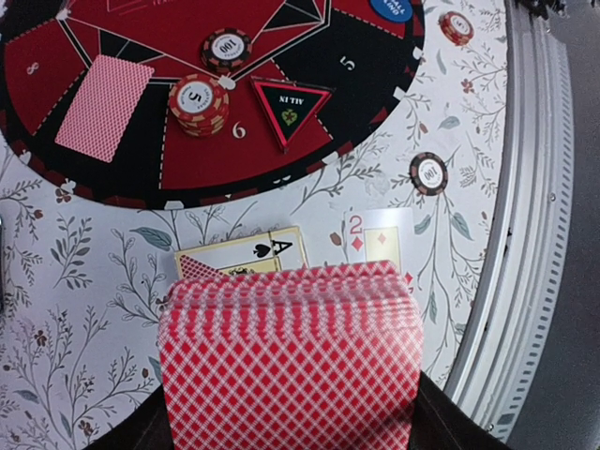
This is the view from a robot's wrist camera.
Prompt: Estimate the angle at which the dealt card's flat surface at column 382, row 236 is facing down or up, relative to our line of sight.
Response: 0 deg

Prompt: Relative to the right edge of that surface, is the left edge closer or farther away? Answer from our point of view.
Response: Closer

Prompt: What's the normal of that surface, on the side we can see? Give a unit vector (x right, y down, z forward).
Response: (0.17, -0.04, -0.98)

